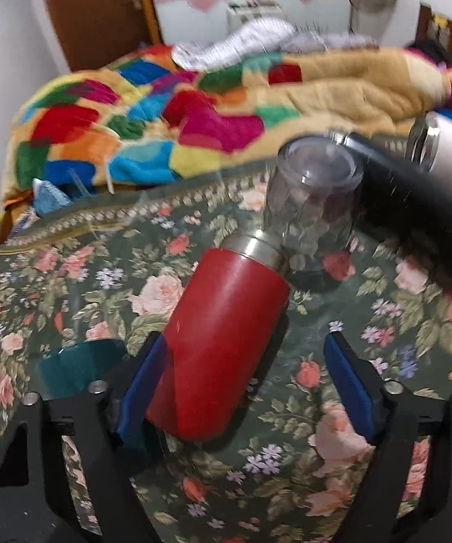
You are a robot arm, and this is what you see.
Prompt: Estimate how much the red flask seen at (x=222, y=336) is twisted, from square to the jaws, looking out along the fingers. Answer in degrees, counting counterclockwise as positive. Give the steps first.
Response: Ends: upper (x=262, y=231); lower (x=182, y=439)
Axis, lower to upper (right, down, forward): (0.36, -0.89, 0.26)
Fingers: (0.06, -0.27, 0.96)
Result: -23

